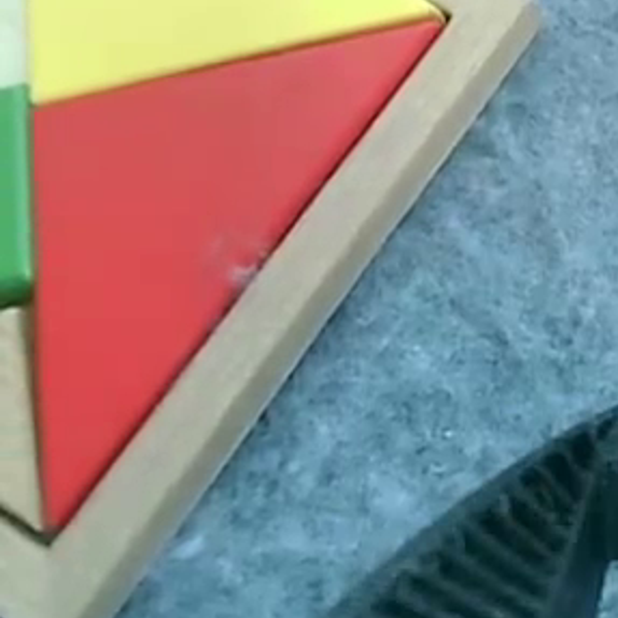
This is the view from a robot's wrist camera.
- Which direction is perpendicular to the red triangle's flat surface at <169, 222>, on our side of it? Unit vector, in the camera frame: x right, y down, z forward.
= (-0.37, -0.23, -0.90)
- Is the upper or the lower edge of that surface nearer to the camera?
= Lower
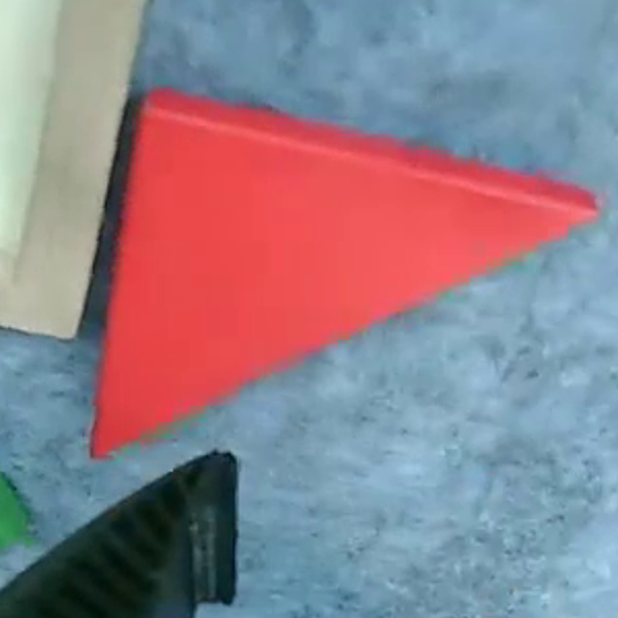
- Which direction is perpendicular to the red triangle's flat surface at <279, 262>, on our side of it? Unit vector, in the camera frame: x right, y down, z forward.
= (0.04, 0.57, -0.82)
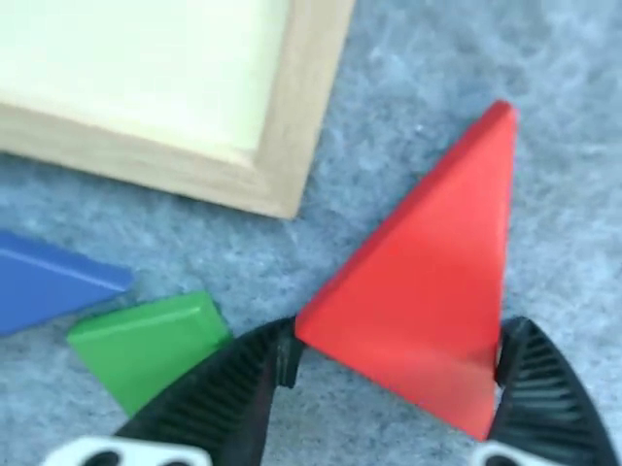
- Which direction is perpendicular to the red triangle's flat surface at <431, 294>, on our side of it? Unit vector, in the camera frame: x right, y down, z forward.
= (-0.05, 0.48, -0.88)
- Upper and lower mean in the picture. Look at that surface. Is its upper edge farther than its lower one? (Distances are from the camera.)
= No
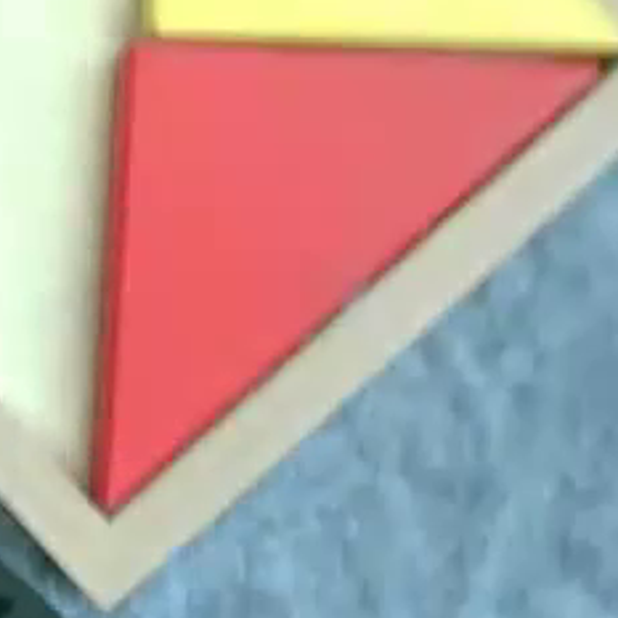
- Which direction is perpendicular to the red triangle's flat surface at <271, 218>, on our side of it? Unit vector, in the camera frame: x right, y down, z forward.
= (0.35, 0.07, -0.94)
